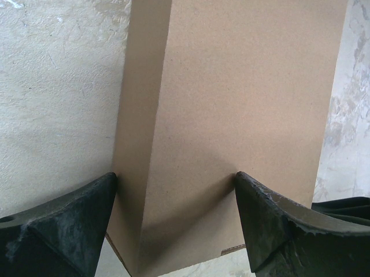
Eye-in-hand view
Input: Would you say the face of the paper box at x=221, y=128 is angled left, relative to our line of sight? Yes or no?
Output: no
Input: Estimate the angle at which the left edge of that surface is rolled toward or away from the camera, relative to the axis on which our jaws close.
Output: toward by 32°
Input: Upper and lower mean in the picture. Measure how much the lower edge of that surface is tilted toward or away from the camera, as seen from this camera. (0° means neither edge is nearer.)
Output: away by 8°
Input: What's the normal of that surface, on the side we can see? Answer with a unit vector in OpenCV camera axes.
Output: x=0.54, y=0.14, z=-0.83
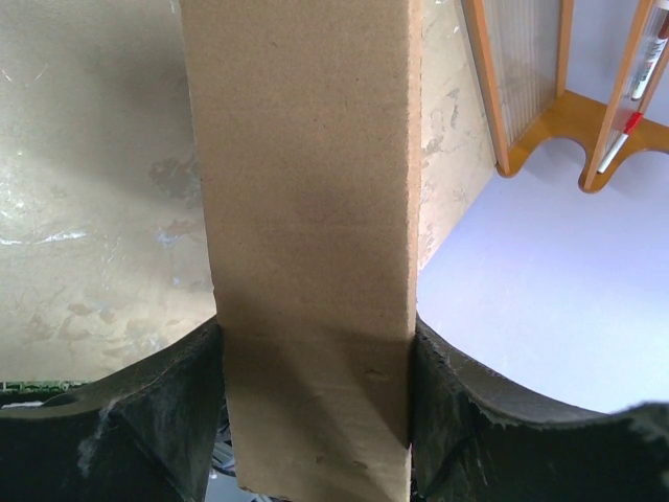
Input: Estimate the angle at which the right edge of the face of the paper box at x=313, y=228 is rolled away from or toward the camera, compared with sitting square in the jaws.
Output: toward by 12°
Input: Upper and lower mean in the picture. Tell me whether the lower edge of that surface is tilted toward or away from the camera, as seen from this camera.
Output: away
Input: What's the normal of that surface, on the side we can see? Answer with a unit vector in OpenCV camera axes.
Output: x=-0.21, y=0.26, z=-0.94
